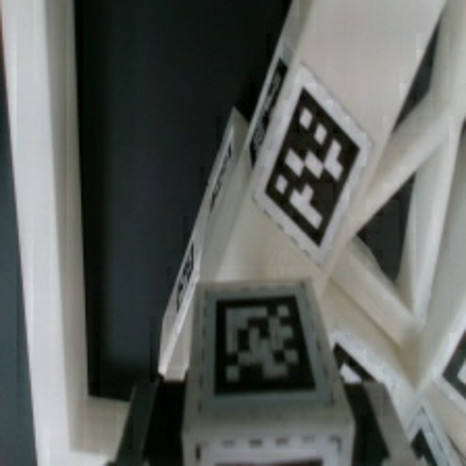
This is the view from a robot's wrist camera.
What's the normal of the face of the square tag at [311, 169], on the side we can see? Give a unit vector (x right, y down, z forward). (-0.01, 0.37, -0.93)
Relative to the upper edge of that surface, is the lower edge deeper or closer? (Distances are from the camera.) Deeper
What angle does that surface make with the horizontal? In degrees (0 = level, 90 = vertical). 3 degrees
